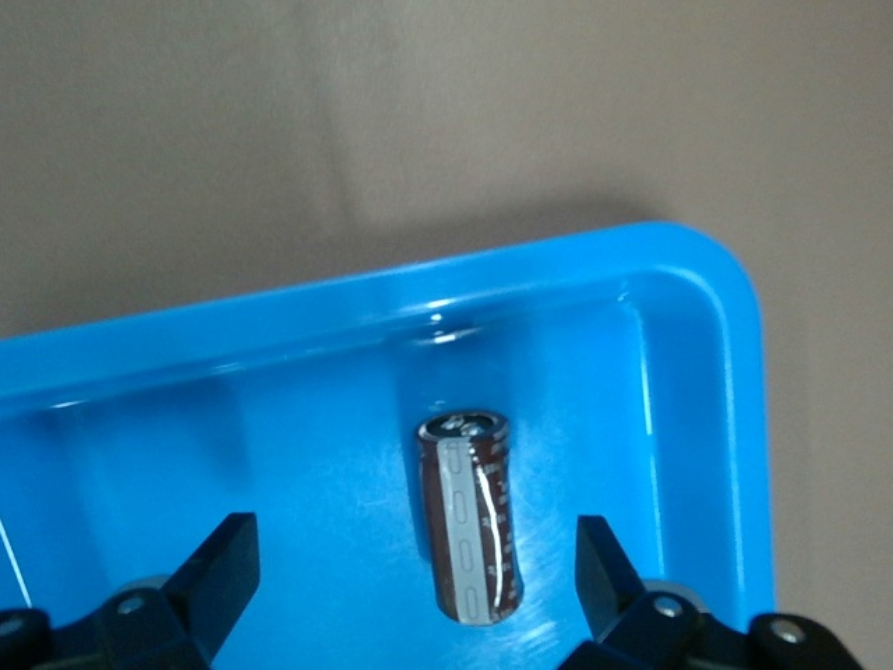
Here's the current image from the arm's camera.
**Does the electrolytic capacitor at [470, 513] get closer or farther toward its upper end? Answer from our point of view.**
closer

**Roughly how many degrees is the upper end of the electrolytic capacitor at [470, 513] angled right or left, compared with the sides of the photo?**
left by 4°

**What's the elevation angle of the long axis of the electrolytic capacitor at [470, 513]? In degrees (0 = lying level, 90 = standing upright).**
0°

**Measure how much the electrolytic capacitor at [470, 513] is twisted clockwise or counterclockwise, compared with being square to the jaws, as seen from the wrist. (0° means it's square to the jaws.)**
counterclockwise by 3°

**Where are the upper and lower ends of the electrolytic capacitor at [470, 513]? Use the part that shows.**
[463, 411] and [478, 625]

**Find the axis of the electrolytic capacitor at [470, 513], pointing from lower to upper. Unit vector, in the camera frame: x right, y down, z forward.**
x=-0.07, y=-0.99, z=-0.16

